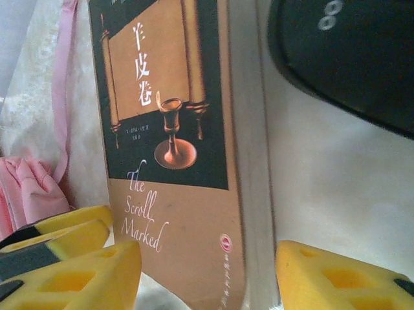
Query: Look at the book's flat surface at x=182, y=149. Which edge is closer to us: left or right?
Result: Right.
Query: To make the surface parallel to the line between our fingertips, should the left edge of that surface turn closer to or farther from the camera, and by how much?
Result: Turn it 46 deg closer to the camera.
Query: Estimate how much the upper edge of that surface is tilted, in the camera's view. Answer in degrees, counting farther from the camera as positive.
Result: -6
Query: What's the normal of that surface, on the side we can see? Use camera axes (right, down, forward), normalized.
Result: [-0.72, 0.08, -0.69]
